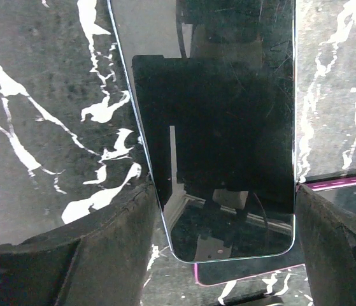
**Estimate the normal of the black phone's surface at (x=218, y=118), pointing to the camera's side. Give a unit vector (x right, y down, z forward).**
(-0.08, 0.38, -0.92)

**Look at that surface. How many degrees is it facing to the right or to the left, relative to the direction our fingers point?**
6 deg to the right

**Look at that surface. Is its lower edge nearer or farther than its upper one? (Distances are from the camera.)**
Farther

